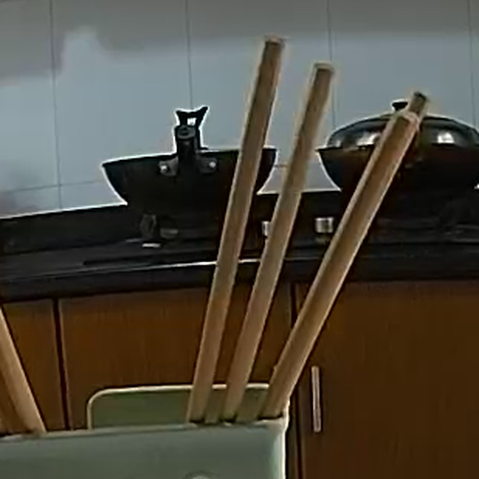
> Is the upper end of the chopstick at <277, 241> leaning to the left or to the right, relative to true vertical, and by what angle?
17 degrees right
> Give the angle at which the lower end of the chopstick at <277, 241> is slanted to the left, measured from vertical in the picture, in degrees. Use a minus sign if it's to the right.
16
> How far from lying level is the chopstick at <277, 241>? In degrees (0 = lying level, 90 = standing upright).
65 degrees
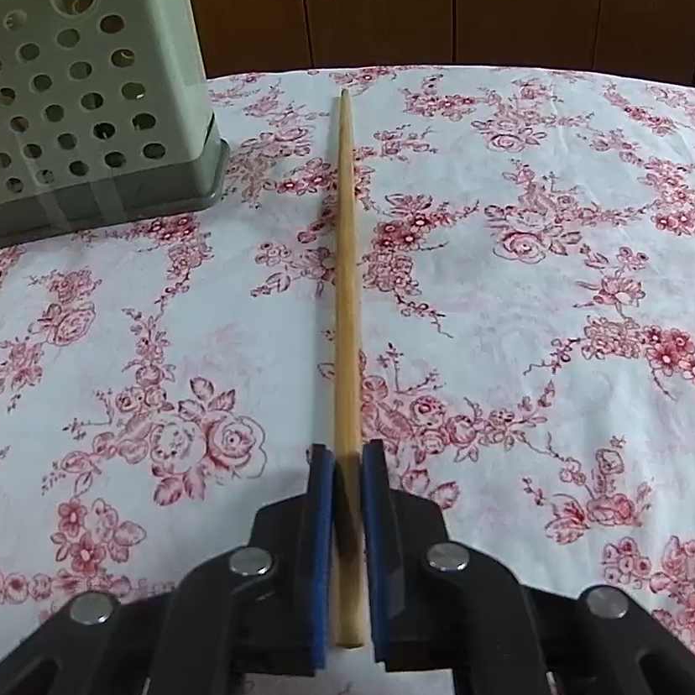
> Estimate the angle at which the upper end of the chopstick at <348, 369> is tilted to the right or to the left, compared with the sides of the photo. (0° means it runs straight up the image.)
1 degree left
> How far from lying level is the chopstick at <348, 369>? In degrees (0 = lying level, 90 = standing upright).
0 degrees
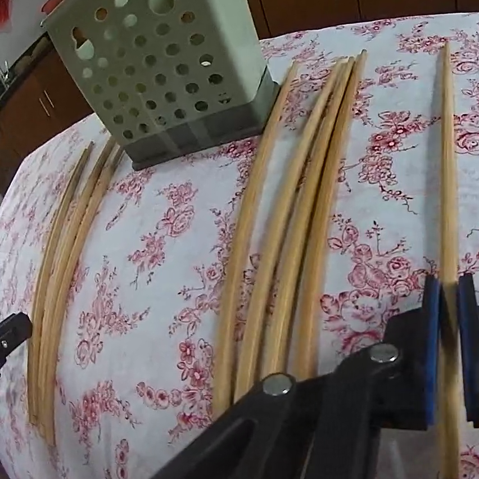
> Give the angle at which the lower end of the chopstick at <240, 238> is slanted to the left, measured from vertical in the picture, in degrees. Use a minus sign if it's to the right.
12
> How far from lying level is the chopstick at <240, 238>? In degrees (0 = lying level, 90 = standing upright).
0 degrees
